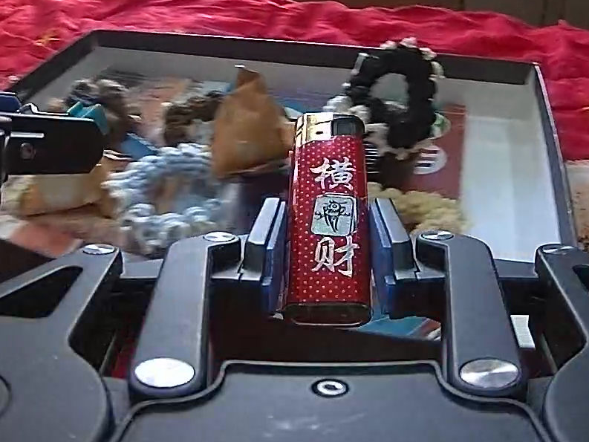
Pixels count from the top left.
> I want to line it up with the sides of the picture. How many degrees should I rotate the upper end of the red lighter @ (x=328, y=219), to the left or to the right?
turn it left by 1 degree
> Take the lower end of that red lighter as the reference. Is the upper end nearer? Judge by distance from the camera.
no
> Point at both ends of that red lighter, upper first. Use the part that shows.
(x=330, y=113) and (x=327, y=325)
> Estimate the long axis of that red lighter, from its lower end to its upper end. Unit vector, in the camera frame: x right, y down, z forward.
x=0.06, y=-0.75, z=0.65
